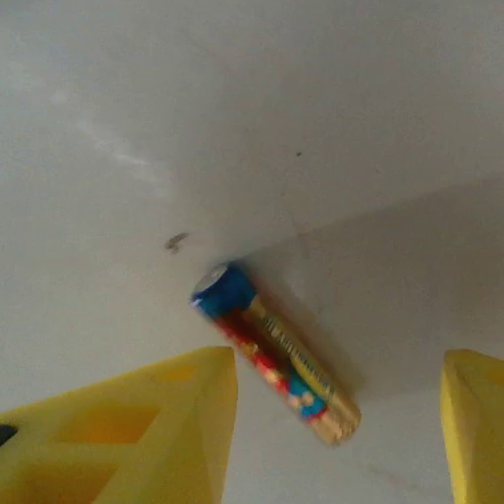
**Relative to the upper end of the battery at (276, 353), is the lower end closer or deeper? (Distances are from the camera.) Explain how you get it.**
Ends: lower (349, 436); upper (207, 274)
Axis, upper to lower (right, down, forward): [0.59, 0.73, 0.34]
Result: deeper

